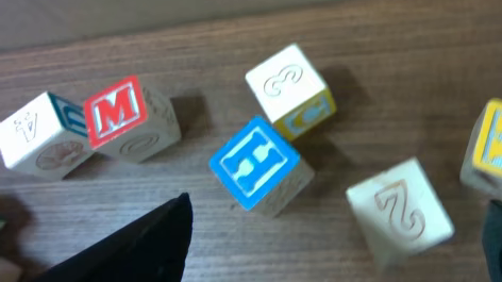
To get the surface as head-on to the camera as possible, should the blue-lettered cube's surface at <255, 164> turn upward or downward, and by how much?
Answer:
turn it 16 deg downward
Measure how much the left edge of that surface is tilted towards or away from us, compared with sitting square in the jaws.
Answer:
8 deg away from us
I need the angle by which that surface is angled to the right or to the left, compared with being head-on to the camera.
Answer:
21 deg to the left
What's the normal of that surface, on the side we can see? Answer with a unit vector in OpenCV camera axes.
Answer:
[-0.35, -0.31, -0.88]
